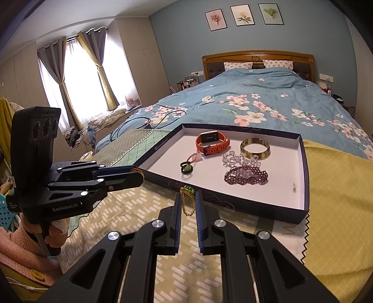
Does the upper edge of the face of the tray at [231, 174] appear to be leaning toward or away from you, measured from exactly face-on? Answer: away
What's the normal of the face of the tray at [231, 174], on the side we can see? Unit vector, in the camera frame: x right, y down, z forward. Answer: x=-0.24, y=-0.80, z=-0.54
